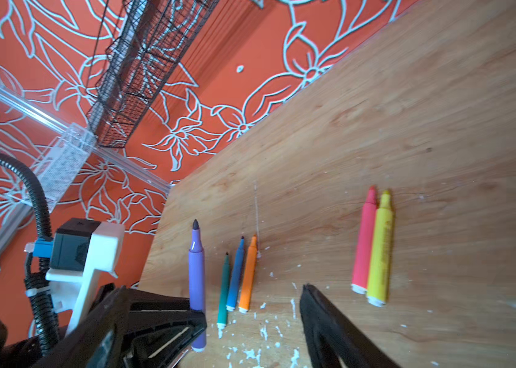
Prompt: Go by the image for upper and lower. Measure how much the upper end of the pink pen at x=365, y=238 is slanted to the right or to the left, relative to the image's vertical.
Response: 8° right.

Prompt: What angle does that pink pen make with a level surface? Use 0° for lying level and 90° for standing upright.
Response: 1°.

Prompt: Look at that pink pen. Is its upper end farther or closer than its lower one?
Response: Farther.

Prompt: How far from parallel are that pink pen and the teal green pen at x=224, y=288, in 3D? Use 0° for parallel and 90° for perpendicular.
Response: 23°.

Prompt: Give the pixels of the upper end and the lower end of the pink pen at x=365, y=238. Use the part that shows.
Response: x=372, y=186 and x=358, y=293

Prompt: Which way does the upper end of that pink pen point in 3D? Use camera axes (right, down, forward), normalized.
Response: x=0.30, y=-0.88, z=0.38

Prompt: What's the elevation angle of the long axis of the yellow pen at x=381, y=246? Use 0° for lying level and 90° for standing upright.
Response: 0°.

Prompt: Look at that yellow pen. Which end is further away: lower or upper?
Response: Upper.

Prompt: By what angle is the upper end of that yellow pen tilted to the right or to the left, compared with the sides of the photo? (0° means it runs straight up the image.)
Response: 5° right.

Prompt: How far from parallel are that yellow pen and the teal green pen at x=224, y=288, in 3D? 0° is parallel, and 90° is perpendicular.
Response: 23°.

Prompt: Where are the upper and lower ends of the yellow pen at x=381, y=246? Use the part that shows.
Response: x=386, y=190 and x=375, y=305

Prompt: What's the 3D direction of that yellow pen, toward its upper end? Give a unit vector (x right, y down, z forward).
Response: x=0.29, y=-0.88, z=0.37

